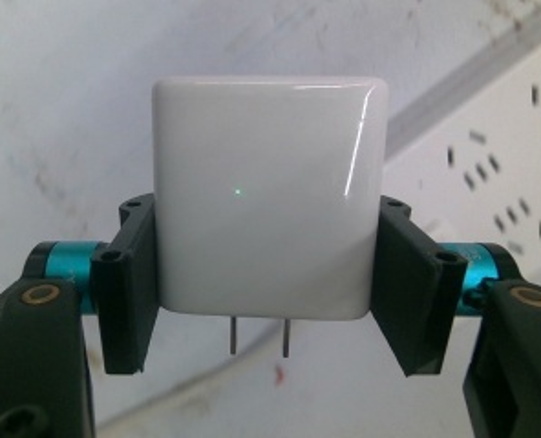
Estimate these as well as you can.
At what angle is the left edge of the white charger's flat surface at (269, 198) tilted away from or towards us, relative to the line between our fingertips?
Away from us by 5°.
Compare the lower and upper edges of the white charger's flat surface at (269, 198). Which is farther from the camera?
The lower edge.
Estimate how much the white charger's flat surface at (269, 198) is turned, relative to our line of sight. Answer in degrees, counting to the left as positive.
-2
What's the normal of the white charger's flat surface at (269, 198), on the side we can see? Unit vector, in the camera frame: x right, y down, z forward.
x=0.03, y=0.23, z=-0.97
